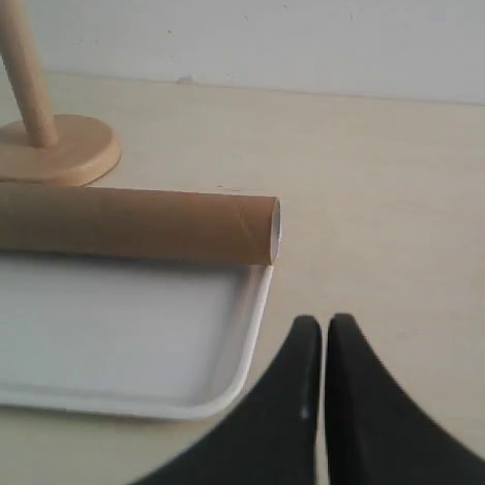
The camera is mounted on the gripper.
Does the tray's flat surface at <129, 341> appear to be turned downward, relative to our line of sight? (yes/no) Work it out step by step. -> Normal (right, down, forward): x=-0.05, y=-0.77, z=-0.64
Result: no
